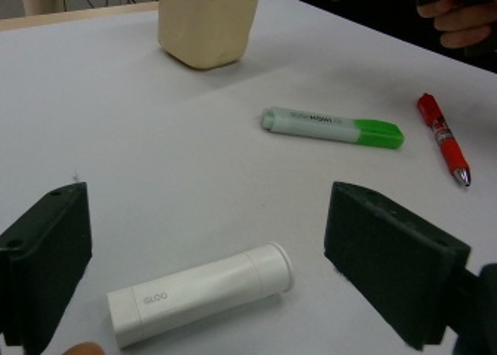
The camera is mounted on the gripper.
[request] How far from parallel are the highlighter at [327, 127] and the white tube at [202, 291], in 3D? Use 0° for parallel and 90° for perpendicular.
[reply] 26°
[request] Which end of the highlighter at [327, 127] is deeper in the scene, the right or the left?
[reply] The right end
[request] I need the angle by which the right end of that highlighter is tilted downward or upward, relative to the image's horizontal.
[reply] Downward by 8°
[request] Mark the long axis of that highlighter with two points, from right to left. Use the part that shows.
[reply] [403, 138] and [262, 118]
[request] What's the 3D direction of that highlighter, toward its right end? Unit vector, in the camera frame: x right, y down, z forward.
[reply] x=0.97, y=0.13, z=0.21
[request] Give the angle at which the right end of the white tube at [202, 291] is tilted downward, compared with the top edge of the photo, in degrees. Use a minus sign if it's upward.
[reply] -20
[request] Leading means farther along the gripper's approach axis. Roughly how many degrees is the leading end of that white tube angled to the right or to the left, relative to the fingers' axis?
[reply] To the right by 69°
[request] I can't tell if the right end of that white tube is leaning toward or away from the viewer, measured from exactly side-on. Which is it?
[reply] Away from the viewer
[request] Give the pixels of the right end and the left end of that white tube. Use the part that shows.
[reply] [289, 260] and [113, 323]
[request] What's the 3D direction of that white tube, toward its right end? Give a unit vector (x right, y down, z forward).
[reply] x=0.85, y=-0.22, z=0.47
